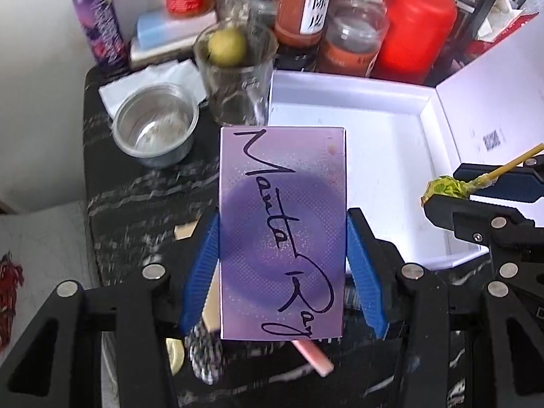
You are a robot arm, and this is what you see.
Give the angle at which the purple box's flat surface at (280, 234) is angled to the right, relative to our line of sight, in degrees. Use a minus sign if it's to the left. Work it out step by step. Normal (right, down, forward): x=0.00, y=0.03, z=-1.00
Result: 2
